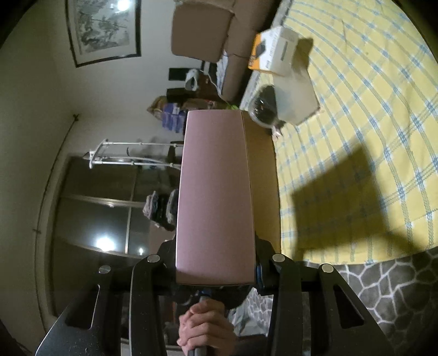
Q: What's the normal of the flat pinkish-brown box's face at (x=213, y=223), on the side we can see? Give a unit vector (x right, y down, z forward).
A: [-0.02, -0.47, -0.88]
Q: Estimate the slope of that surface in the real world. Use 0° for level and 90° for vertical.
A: 77°
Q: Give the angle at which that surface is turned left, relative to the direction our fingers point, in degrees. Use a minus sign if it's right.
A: 3
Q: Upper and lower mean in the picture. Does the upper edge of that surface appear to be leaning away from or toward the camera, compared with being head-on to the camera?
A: away
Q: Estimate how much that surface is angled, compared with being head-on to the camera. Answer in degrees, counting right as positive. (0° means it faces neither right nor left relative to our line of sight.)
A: -2
